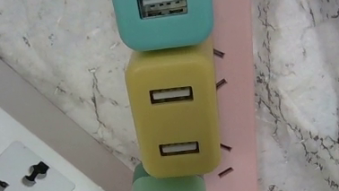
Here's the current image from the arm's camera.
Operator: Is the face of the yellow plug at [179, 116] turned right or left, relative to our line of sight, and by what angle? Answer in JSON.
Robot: {"direction": "left", "degrees": 2}
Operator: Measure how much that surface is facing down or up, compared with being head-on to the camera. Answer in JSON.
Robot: {"direction": "down", "degrees": 25}
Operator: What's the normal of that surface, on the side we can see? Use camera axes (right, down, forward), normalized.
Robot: [-0.05, 0.38, -0.93]
